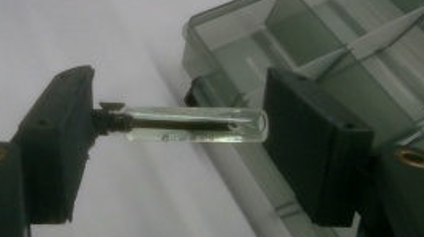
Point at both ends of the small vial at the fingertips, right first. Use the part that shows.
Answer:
(x=266, y=124) and (x=101, y=125)
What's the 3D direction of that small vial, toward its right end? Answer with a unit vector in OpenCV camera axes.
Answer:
(0.99, -0.01, 0.16)
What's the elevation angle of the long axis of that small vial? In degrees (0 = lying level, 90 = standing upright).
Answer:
4 deg
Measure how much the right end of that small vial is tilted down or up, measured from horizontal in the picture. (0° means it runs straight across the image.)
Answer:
0 deg
